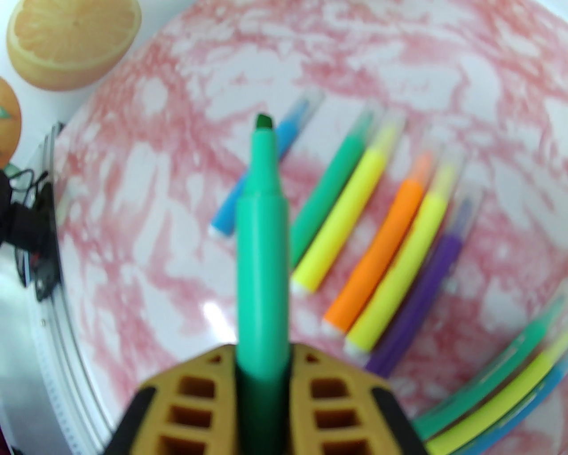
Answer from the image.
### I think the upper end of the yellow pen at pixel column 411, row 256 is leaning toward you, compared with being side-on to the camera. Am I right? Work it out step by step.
Ends: upper column 457, row 150; lower column 349, row 355
Axis, lower to upper (right, down, forward): (0.56, -0.82, 0.13)
Result: No.

